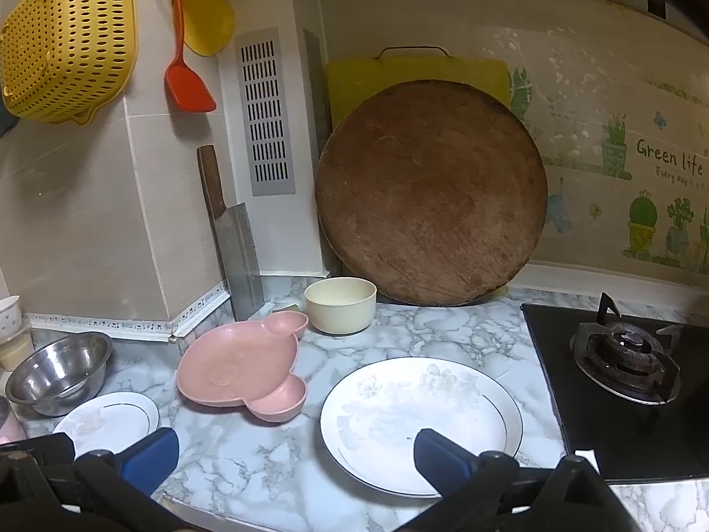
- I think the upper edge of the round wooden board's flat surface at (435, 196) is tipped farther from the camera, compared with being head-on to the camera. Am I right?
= Nope.
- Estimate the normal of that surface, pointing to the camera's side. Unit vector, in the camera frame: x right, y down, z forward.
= [-0.10, 0.37, -0.92]
